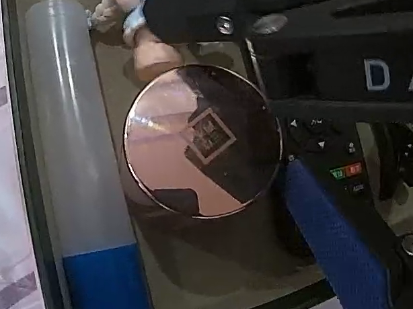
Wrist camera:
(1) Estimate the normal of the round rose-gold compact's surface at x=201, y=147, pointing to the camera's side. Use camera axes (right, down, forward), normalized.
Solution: x=0.19, y=-0.16, z=-0.97
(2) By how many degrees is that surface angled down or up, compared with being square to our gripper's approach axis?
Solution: Up by 41 degrees
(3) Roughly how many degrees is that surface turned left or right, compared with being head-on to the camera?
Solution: Right by 10 degrees
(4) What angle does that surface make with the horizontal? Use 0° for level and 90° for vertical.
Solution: 6 degrees
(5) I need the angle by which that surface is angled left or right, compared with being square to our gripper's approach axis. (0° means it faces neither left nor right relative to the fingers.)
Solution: Left by 3 degrees
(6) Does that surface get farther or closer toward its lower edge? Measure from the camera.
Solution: Closer
